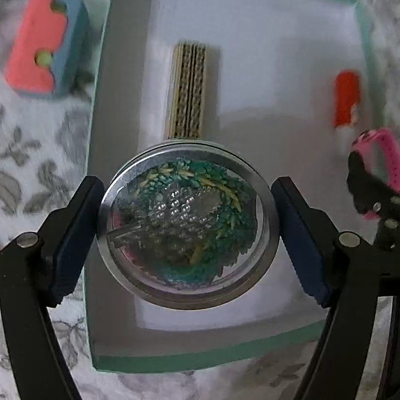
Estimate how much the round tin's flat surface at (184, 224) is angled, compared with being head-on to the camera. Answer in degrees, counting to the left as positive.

7

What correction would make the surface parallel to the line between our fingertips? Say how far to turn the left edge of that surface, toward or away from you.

turn it 7° toward me

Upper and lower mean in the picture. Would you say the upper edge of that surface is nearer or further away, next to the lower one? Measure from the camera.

nearer

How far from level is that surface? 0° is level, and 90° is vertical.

24°

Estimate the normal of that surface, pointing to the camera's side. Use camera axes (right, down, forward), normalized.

(-0.06, 0.17, -0.98)

